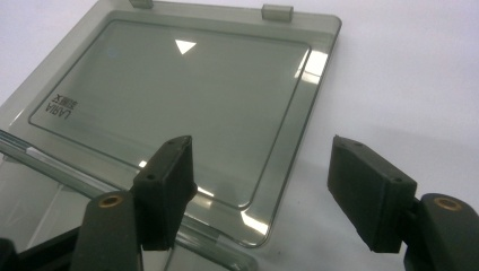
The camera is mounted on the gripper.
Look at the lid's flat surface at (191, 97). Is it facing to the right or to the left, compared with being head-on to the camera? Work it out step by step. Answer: Normal (right, down, forward): [-0.26, -0.31, -0.91]
Result: Left.
